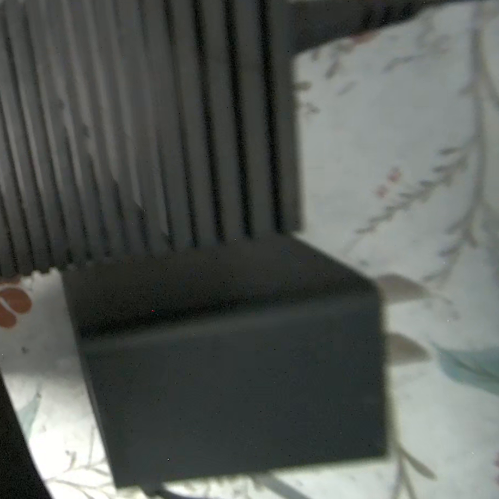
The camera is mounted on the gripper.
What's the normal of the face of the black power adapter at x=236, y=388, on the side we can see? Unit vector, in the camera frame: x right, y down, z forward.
(0.48, 0.37, -0.80)
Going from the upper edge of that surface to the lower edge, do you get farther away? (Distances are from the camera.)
Yes
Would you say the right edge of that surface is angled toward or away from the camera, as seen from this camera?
Away from the camera
